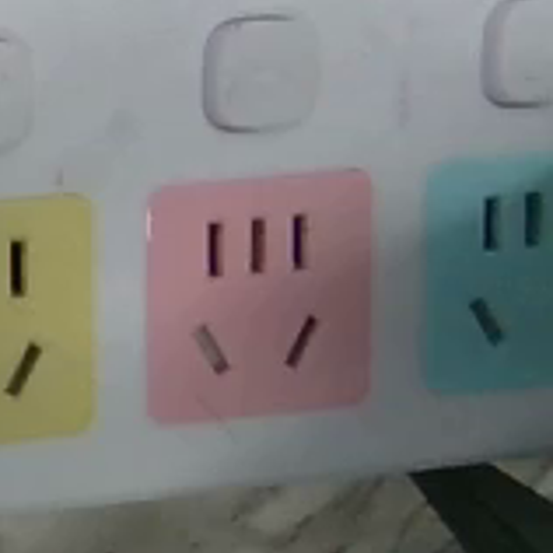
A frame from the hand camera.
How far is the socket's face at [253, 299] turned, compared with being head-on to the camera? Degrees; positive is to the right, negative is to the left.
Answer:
34
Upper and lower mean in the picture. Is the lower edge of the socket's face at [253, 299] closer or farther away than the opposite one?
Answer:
farther away
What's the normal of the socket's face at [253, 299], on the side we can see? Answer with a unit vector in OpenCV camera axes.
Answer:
[0.57, 0.13, -0.81]
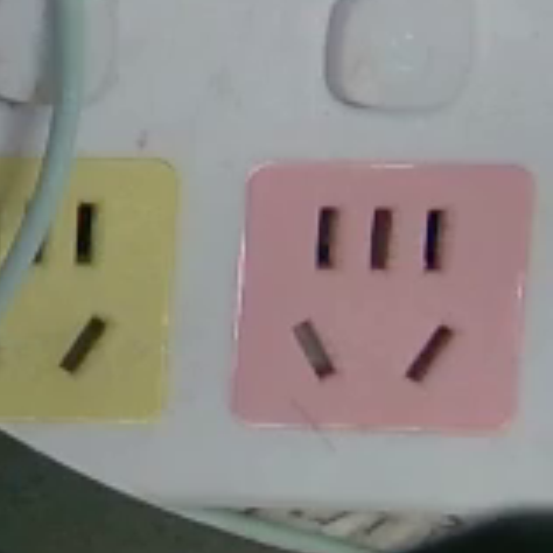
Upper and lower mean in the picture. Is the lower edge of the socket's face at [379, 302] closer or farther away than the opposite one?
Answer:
farther away
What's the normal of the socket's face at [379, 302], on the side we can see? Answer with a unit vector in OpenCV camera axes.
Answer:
[0.42, 0.22, -0.88]
